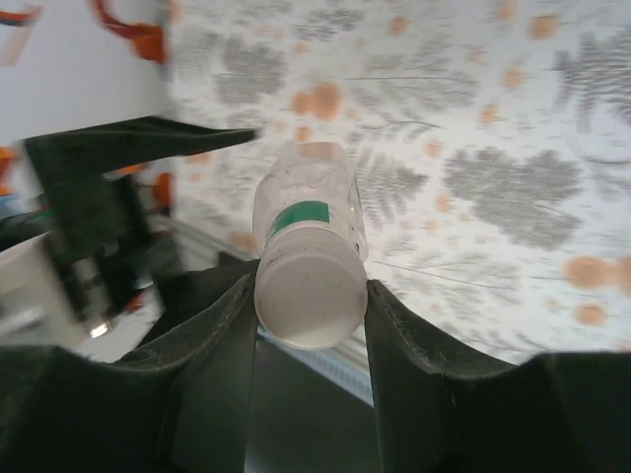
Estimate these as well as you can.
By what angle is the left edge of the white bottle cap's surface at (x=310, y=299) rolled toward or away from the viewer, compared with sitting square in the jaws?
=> 1 deg away from the viewer
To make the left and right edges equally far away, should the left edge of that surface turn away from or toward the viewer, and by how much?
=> Turn it 2 deg toward the viewer
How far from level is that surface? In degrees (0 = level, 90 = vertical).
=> 40 deg
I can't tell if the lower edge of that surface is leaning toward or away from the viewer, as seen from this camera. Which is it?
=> Away from the viewer
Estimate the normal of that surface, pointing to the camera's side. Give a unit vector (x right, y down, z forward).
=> x=-0.02, y=0.29, z=-0.96
